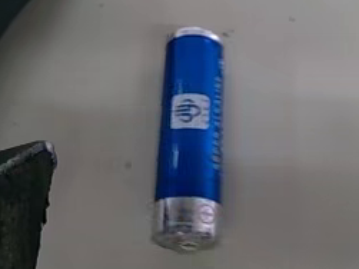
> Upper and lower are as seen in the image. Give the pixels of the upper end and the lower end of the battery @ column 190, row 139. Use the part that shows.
column 197, row 27 and column 184, row 251
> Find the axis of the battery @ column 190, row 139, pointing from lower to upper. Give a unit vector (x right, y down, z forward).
[0.06, -0.91, 0.42]
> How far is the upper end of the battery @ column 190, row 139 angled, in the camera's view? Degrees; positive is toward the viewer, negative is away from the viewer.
-25
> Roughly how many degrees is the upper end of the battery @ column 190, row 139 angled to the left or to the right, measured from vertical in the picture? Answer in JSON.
{"direction": "right", "degrees": 3}
